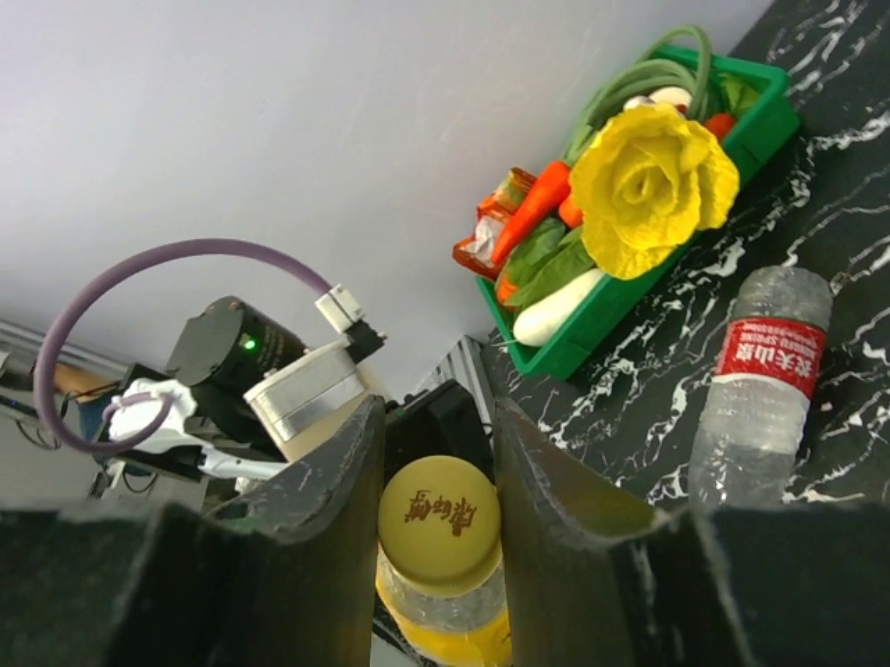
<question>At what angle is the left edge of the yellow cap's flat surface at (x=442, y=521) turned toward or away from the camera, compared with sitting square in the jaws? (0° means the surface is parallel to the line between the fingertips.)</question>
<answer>2 degrees away</answer>
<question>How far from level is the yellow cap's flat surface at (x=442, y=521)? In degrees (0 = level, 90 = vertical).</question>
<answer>51 degrees</answer>
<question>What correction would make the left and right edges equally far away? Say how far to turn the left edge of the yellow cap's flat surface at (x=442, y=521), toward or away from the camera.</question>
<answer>turn it 4 degrees toward the camera</answer>
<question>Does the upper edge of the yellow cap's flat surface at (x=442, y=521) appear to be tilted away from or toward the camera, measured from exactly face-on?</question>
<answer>away</answer>
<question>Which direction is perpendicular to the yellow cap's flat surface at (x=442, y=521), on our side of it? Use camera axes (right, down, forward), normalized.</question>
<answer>x=-0.06, y=-0.53, z=-0.85</answer>
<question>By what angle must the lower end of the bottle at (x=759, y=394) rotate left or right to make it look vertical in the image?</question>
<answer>turn it 14 degrees right</answer>
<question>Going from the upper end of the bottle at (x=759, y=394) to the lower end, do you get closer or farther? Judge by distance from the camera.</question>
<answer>closer</answer>
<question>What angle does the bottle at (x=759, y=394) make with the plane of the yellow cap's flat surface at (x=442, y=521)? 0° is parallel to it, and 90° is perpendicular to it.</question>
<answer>23 degrees</answer>
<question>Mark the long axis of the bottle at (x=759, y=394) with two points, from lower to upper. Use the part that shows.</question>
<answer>(x=728, y=519) and (x=790, y=267)</answer>
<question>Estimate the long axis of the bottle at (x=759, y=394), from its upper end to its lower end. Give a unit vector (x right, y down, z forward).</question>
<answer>x=-0.30, y=0.95, z=-0.11</answer>
